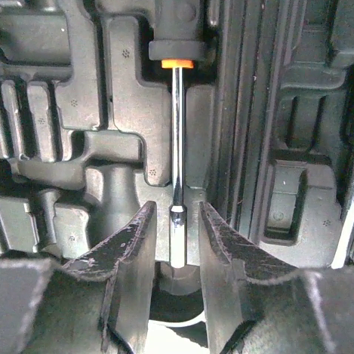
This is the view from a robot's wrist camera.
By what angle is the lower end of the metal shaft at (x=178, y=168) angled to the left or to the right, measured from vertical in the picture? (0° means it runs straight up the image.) 0 degrees.
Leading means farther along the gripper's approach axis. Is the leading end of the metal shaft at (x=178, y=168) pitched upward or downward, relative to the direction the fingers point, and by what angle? 58 degrees upward.
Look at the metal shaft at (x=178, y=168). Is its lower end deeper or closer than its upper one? Deeper.
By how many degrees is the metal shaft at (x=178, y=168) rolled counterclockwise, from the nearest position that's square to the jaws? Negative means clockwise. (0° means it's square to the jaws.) 0
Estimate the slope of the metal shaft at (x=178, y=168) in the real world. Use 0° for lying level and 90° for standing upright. 2 degrees.
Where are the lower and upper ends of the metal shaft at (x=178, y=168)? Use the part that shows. (x=177, y=267) and (x=178, y=67)
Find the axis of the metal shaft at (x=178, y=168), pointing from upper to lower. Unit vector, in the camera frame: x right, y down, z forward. x=0.00, y=0.94, z=0.35
